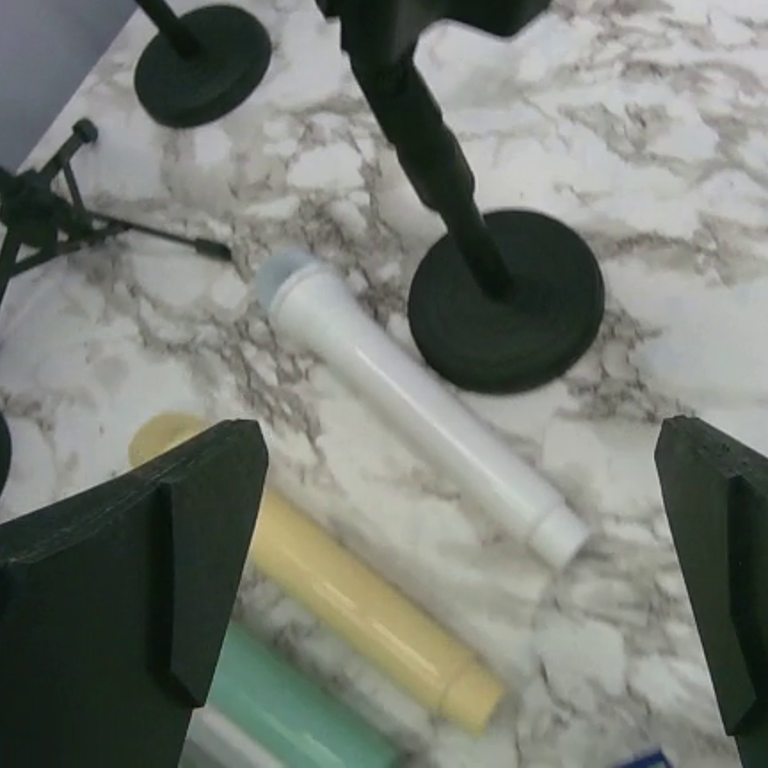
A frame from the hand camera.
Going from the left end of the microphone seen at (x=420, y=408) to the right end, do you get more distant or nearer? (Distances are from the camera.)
Nearer.
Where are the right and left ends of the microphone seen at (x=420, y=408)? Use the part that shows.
(x=577, y=552) and (x=263, y=262)
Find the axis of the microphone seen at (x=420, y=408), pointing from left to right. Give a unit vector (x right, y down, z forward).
x=0.66, y=0.62, z=-0.43
